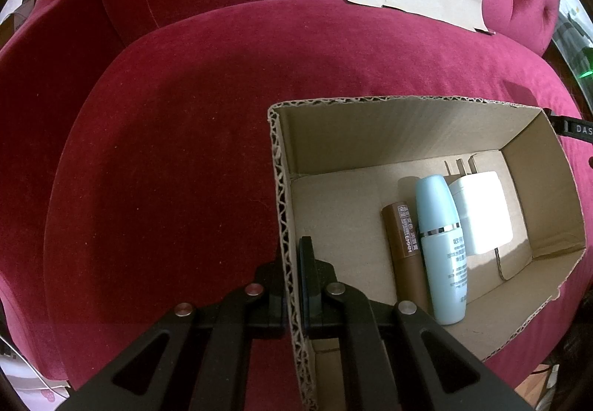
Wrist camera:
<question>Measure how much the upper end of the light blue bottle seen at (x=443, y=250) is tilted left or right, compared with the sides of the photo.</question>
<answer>9 degrees left</answer>
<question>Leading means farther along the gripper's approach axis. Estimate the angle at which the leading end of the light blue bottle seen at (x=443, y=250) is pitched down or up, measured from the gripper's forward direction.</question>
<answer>56 degrees up</answer>
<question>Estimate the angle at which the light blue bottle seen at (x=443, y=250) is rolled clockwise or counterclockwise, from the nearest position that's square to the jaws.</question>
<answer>8 degrees counterclockwise</answer>
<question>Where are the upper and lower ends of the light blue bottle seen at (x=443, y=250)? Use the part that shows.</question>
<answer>(x=427, y=176) and (x=450, y=324)</answer>
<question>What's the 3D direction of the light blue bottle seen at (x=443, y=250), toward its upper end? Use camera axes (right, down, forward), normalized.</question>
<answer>x=-0.12, y=-0.96, z=0.24</answer>
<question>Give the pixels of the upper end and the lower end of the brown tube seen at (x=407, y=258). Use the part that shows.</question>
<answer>(x=393, y=203) and (x=417, y=314)</answer>
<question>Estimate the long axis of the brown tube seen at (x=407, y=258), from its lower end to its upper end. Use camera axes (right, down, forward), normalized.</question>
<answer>x=-0.19, y=-0.95, z=0.25</answer>
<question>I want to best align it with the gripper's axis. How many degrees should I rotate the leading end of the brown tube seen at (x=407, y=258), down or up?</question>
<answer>Turn it 54 degrees down</answer>
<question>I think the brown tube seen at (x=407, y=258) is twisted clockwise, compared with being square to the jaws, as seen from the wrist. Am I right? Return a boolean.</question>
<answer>False</answer>
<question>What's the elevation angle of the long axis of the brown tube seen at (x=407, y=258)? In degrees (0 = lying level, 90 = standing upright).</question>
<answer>2 degrees</answer>
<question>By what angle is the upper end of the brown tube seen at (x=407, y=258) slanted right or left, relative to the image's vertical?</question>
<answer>12 degrees left</answer>
